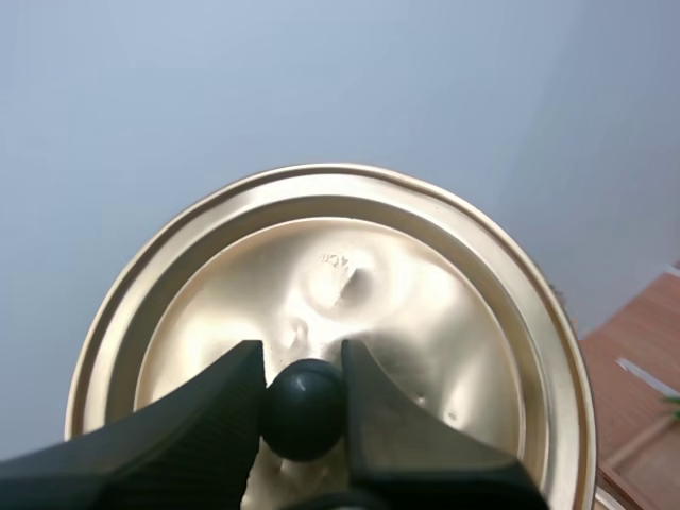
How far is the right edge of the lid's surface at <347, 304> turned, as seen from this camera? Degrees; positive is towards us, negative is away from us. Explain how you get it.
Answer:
Normal (right, down, forward): (-0.14, -0.19, -0.97)
Result: 7
